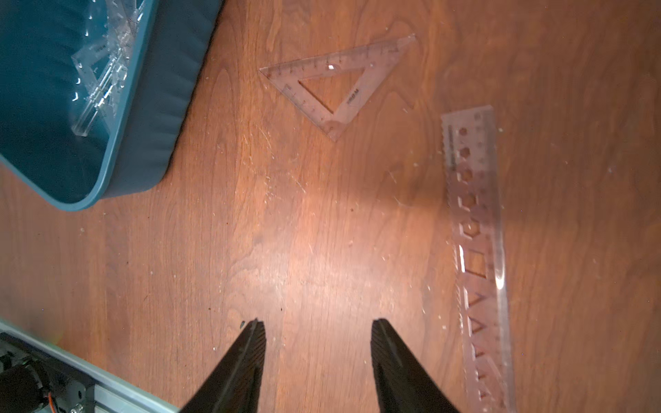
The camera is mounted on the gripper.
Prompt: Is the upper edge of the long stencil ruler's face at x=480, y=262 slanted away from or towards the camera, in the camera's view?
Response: Towards.

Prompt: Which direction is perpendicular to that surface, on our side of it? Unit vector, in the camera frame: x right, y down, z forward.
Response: (-0.22, 0.13, -0.97)

